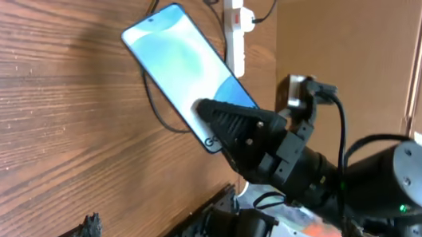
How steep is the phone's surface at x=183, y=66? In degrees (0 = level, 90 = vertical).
53 deg
